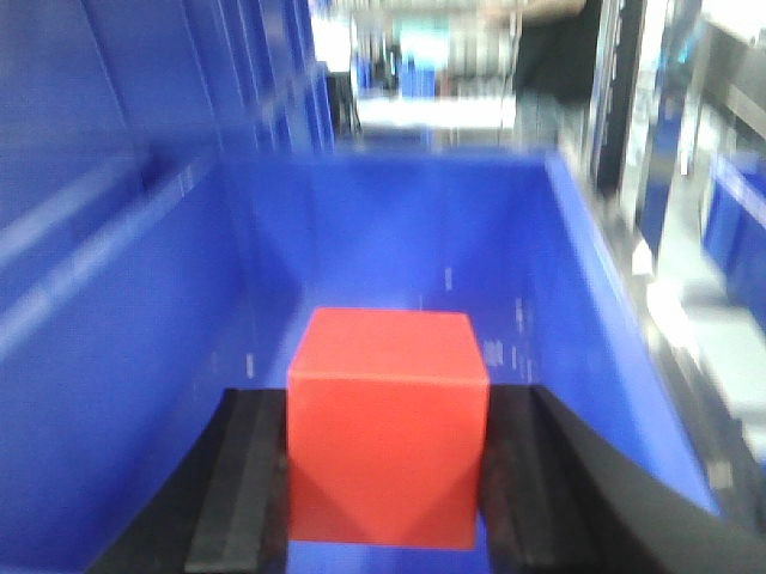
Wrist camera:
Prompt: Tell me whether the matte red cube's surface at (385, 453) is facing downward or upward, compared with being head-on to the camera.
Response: Downward.

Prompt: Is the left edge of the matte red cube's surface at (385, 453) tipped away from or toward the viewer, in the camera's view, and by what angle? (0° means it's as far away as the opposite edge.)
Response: 0 degrees.

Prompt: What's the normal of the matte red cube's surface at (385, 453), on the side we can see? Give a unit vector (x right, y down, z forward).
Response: (0.00, 0.36, -0.93)

